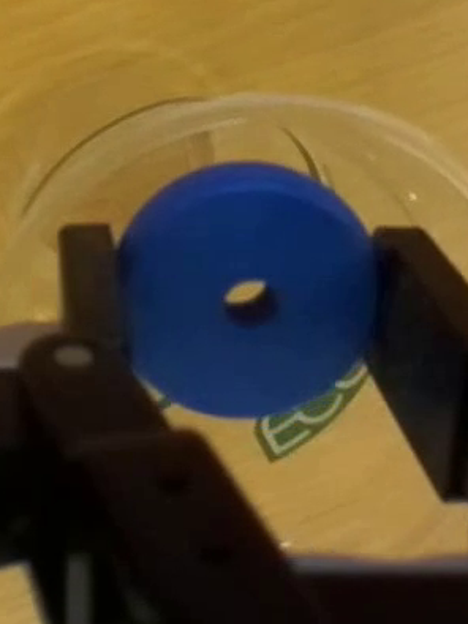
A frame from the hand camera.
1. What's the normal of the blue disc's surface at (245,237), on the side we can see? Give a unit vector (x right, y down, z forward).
x=0.06, y=0.36, z=-0.93
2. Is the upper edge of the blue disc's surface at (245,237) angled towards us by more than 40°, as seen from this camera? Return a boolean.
False
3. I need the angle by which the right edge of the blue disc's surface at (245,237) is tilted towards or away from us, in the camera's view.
5° away.
